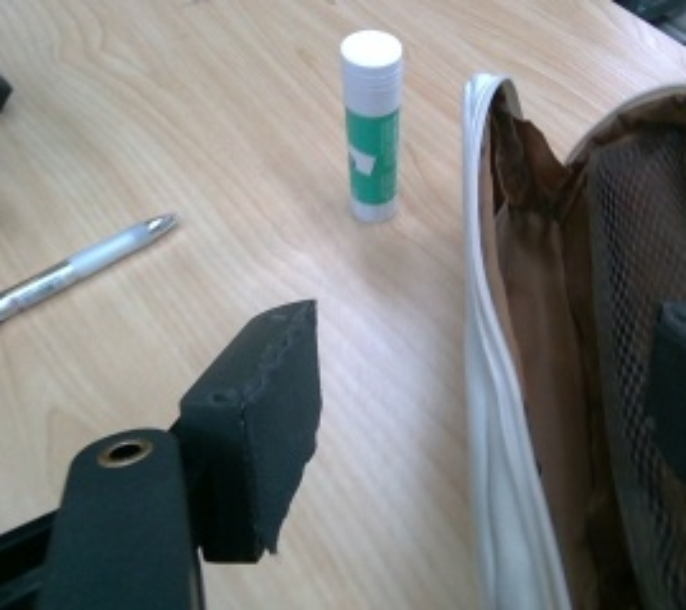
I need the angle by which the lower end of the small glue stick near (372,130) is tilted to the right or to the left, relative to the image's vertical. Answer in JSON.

{"direction": "right", "degrees": 2}

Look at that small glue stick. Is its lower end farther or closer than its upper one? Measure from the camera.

Farther

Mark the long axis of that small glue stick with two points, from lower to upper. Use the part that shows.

(375,219) and (369,32)

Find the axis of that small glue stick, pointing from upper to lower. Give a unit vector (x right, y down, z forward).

x=0.07, y=0.55, z=0.83

